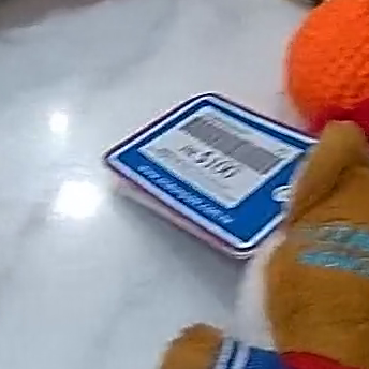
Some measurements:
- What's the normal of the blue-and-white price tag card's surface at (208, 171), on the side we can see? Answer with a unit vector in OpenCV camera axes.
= [-0.26, -0.74, -0.62]
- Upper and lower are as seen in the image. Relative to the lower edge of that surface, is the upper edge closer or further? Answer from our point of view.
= further
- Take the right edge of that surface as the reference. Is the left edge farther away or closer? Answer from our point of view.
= farther away
